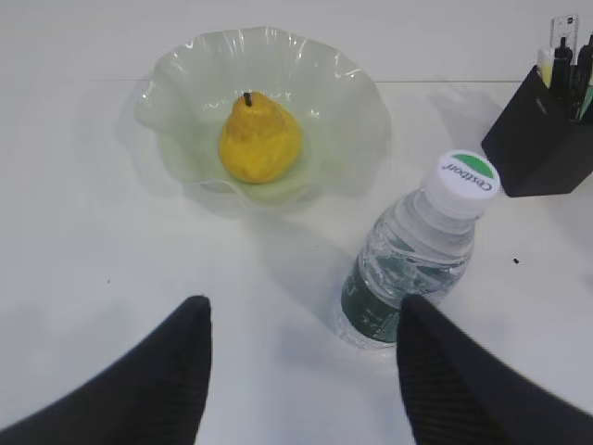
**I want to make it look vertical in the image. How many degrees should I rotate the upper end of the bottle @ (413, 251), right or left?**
turn it left by 38°

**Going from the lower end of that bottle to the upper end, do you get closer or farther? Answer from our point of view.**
closer

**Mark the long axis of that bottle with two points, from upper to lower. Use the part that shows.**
(486, 160) and (344, 339)

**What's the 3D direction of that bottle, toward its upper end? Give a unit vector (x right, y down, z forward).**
(0.27, -0.63, -0.73)

